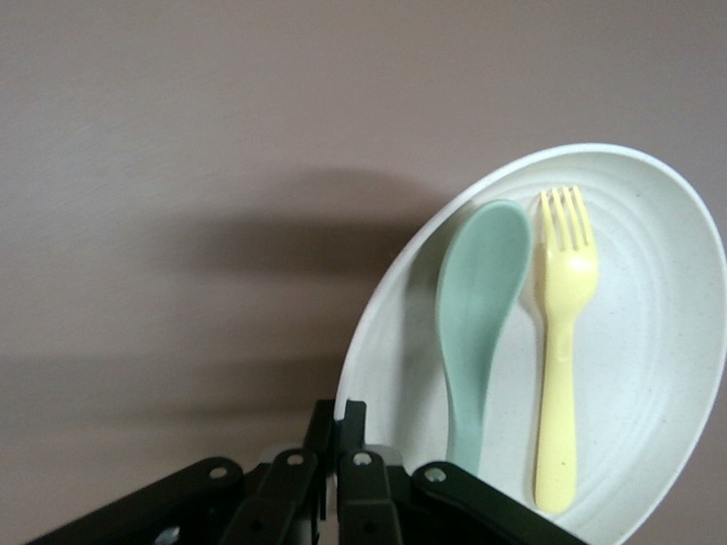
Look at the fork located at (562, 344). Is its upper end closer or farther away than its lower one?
Closer
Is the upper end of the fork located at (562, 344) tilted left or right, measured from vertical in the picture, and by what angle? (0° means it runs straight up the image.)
4° right
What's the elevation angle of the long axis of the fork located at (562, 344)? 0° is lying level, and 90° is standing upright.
8°
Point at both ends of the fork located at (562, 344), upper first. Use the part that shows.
(573, 187) and (549, 512)
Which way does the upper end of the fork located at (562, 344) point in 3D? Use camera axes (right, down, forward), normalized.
(-0.05, -0.97, -0.25)
